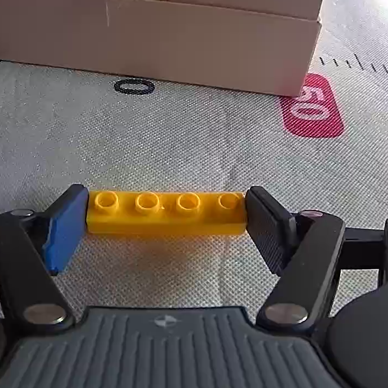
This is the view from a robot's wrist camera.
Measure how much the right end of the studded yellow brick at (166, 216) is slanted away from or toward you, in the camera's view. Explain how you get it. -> Ends: right (247, 215); left (86, 213)
Axis, left to right (right, down, forward): [1.00, 0.00, 0.07]
Result: 0°
